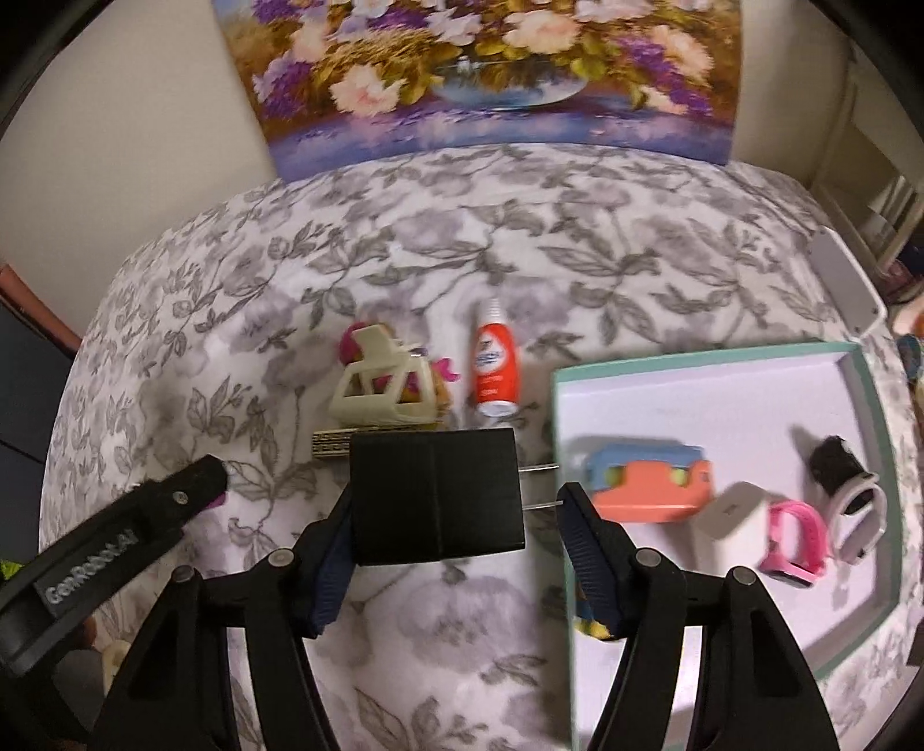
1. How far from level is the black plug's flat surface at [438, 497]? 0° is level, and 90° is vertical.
12 deg
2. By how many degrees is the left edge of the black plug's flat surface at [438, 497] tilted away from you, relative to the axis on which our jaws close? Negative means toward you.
-2
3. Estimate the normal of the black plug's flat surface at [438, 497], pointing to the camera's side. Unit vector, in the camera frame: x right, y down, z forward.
[0.05, -0.37, -0.93]
